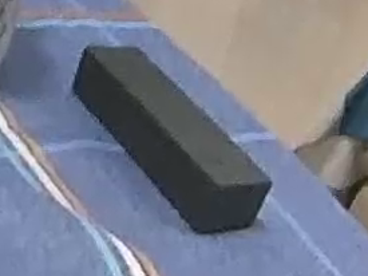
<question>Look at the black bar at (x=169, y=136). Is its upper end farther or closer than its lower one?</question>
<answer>farther</answer>
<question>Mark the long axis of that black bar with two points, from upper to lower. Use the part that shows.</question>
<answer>(x=83, y=49) and (x=251, y=227)</answer>
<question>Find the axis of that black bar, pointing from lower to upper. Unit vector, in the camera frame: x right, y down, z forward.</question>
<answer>[-0.61, -0.57, 0.55]</answer>
